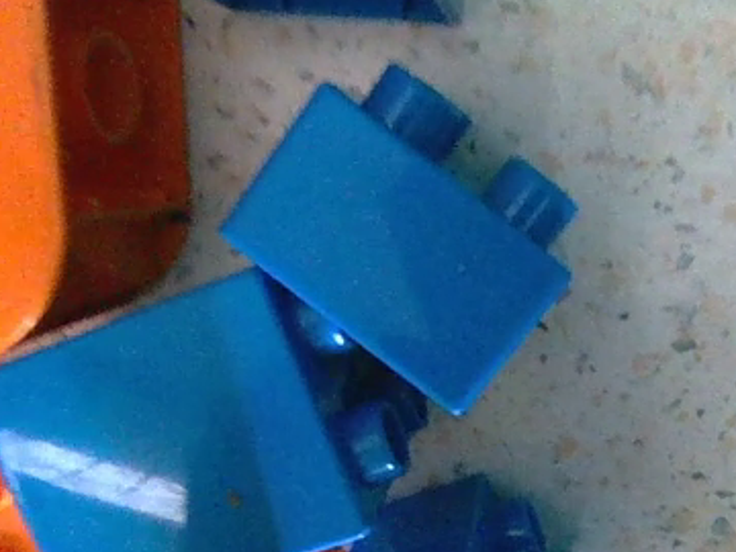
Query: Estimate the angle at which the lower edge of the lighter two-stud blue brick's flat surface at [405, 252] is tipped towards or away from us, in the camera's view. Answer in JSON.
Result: {"direction": "away", "degrees": 7}
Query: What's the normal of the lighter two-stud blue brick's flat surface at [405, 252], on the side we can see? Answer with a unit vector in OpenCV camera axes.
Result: x=-0.20, y=0.14, z=-0.97
